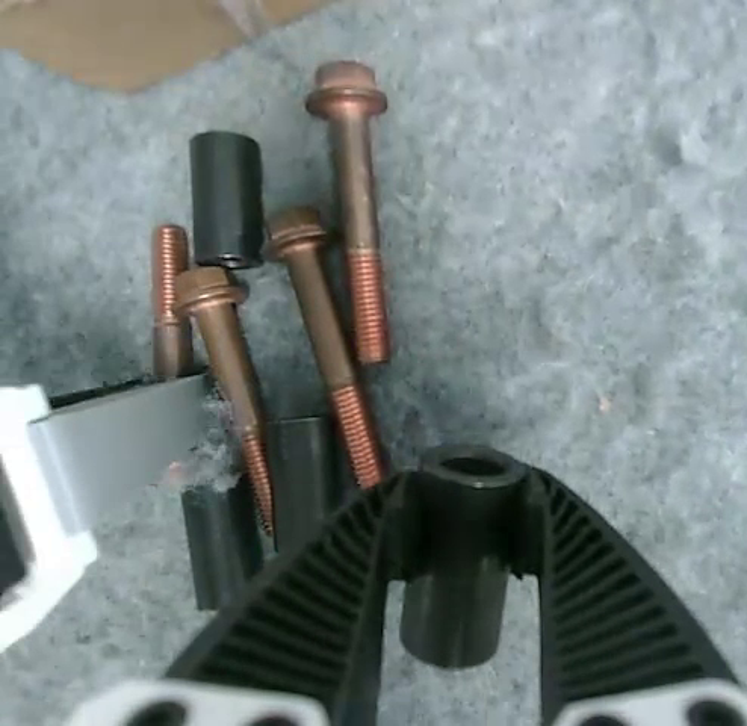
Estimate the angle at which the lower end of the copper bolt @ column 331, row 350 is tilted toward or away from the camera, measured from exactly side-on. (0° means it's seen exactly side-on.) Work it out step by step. Ends: lower column 374, row 485; upper column 285, row 210
Axis, upper to lower (right, down, forward): (0.30, 0.95, -0.07)
Result: toward the camera by 6°
